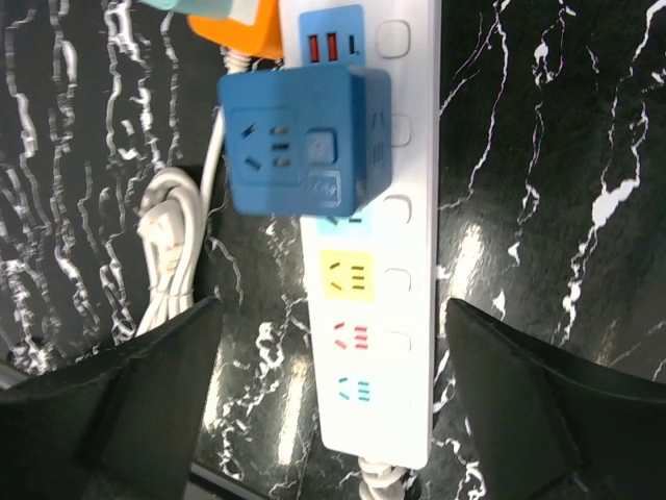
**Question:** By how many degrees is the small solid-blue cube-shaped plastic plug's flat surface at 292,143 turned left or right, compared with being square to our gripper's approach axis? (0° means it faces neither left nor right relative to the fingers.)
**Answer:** Left by 23°

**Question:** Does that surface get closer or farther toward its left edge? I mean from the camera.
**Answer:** Farther

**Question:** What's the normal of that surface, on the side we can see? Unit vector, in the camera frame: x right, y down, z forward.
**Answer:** [-0.36, 0.32, -0.88]

